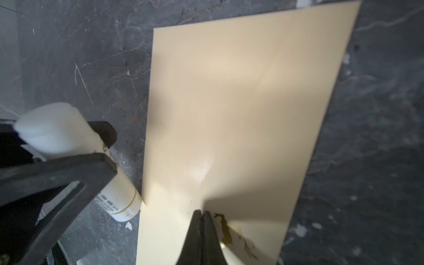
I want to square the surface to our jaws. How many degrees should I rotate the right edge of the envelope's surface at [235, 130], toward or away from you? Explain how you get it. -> Normal (right, down, forward): [-0.47, 0.10, -0.88]
Line between the fingertips: [1.00, 0.00, 0.07]
Result: turn it away from me by 32°
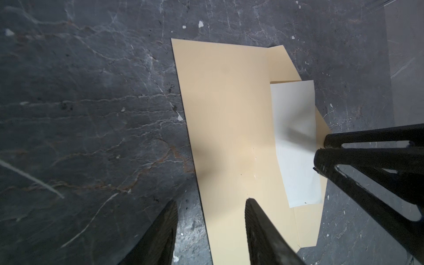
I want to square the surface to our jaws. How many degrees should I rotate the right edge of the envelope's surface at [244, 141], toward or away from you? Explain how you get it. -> Normal (right, down, forward): [0.48, -0.03, -0.88]
Line between the fingertips: [1.00, 0.00, 0.01]
Result: turn it toward me by 28°
